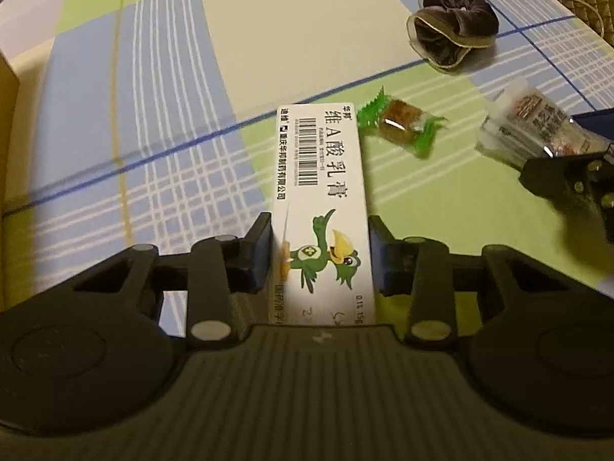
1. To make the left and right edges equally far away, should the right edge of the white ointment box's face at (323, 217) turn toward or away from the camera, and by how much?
Turn it away from the camera by 2 degrees
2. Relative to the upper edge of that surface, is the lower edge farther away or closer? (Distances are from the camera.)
Closer
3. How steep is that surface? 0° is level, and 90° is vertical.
3 degrees
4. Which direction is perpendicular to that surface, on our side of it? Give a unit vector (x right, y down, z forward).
[-0.06, -0.40, -0.91]
